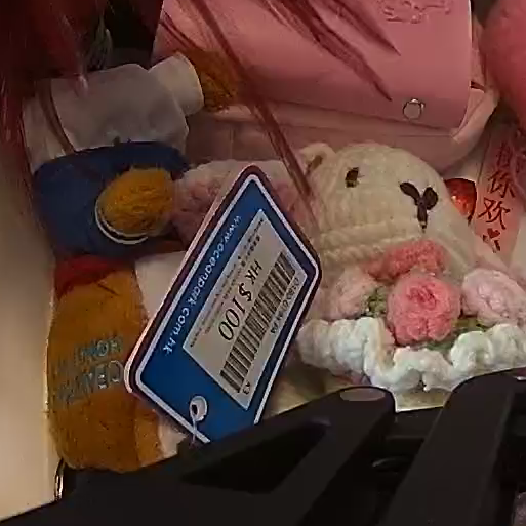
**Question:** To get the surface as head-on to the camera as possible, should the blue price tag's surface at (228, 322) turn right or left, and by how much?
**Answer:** turn it 43° left

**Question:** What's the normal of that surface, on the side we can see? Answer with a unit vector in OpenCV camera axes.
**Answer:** [0.72, -0.02, -0.70]

